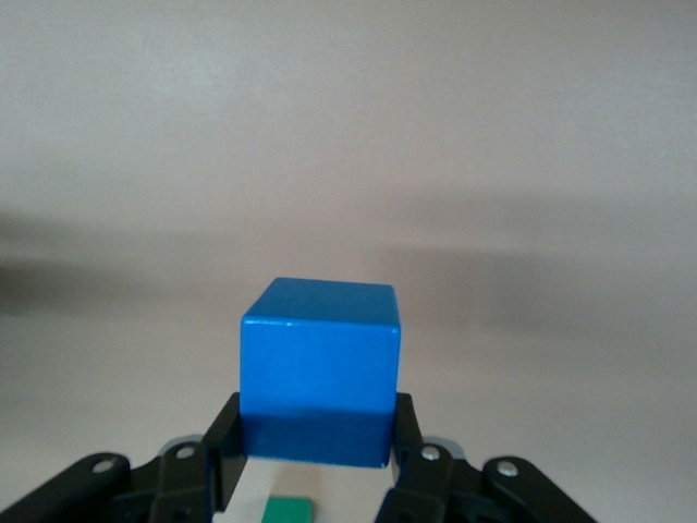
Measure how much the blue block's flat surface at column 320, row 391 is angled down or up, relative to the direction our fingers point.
2 degrees down.

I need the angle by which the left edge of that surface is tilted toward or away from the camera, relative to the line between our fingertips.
4 degrees away.

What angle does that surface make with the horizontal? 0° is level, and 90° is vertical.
9 degrees.

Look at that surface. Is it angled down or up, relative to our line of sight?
Down.

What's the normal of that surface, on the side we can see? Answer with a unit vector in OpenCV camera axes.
[-0.06, 0.14, -0.99]

